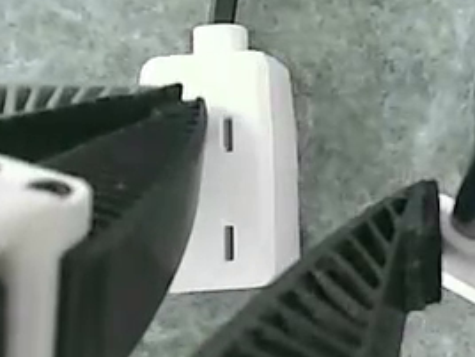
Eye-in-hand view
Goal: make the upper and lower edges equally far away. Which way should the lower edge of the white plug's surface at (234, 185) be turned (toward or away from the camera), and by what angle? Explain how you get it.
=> Normal (right, down, forward): (-0.26, -0.12, -0.96)
Result: Turn it 6 deg away from the camera
